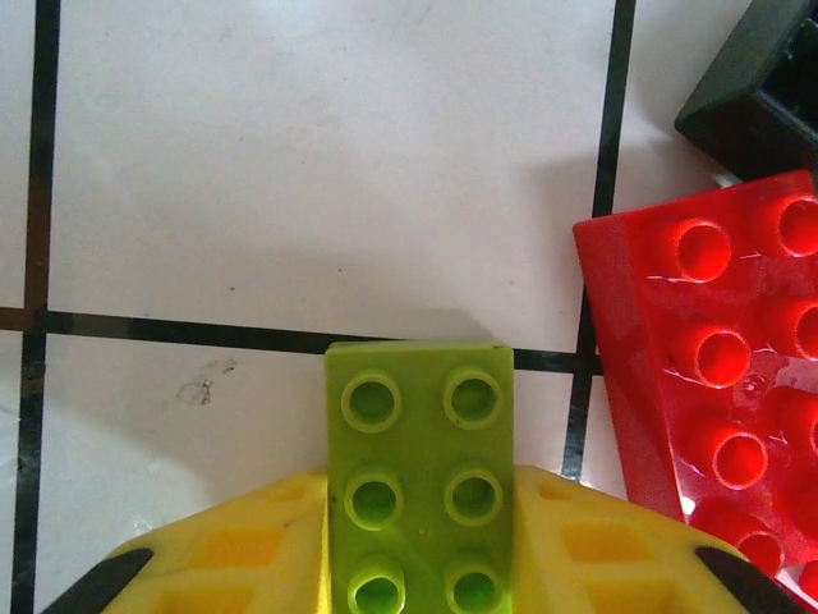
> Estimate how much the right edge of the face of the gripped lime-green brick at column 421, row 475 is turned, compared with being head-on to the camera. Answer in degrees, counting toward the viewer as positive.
-6
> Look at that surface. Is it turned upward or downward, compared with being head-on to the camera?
Downward.
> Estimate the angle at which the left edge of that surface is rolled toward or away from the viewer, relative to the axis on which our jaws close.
4 degrees toward the viewer.
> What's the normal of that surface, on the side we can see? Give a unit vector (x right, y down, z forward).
[0.07, 0.08, -0.99]
